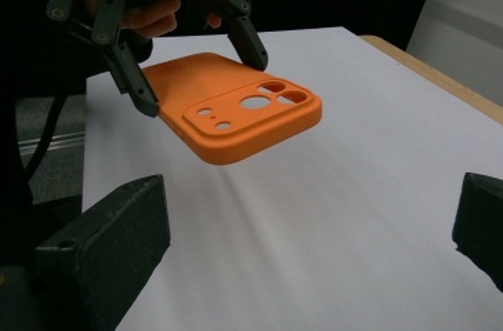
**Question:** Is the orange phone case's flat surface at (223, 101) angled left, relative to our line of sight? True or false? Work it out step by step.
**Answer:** Normal (right, down, forward): [-0.14, -0.79, -0.60]
Result: true

